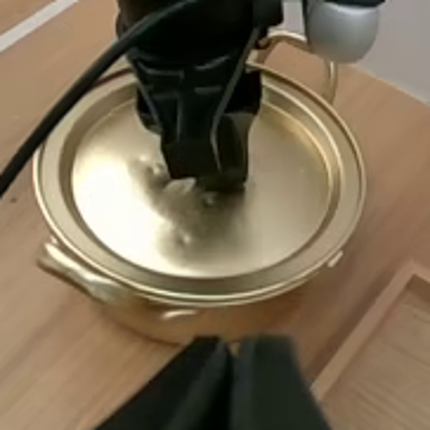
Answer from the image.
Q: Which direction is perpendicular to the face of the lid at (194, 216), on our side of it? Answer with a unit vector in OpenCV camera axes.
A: [0.07, -0.66, -0.75]
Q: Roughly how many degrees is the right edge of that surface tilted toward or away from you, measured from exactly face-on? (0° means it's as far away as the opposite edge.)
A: away by 4°
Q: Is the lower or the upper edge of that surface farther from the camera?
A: upper
